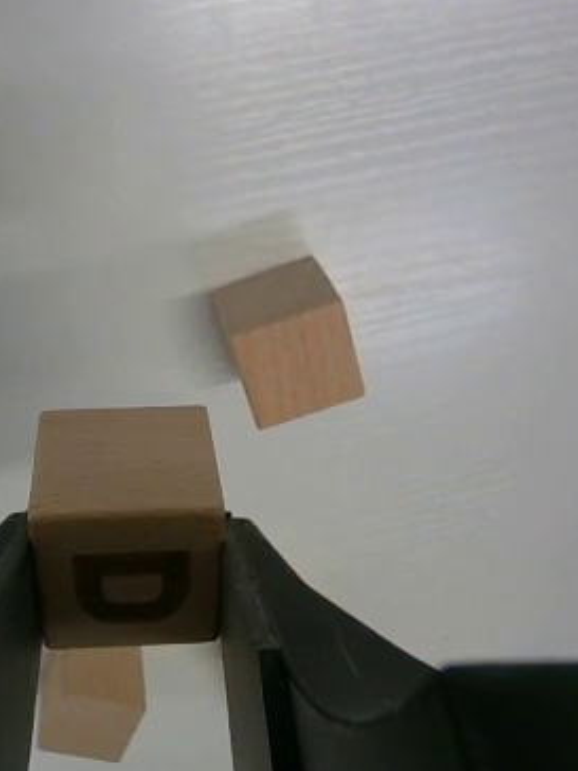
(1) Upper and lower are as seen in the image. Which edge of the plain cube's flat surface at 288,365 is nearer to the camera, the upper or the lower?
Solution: Upper.
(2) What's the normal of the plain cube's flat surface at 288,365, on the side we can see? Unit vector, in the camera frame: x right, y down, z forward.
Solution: [0.19, 0.55, -0.81]
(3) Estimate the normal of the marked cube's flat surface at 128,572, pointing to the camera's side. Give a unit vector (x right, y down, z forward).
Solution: [0.16, 0.43, -0.89]
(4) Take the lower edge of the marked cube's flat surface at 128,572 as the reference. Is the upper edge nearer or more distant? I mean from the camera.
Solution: Nearer.
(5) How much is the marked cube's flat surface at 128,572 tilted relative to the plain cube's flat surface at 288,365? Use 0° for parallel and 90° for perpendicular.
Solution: 9°.
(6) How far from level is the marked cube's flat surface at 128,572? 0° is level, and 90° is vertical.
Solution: 5°.
